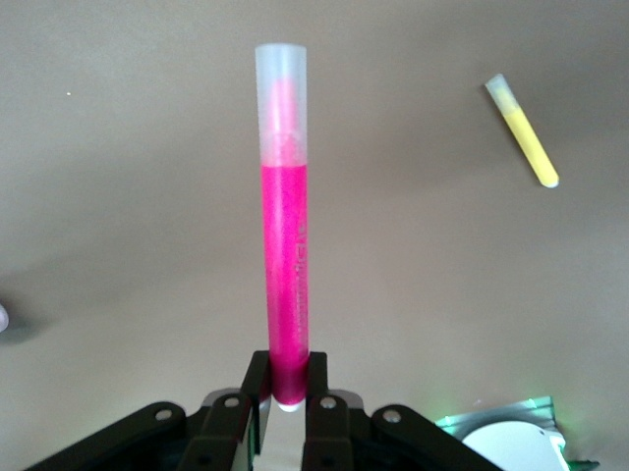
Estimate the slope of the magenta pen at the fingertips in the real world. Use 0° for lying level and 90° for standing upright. 13 deg
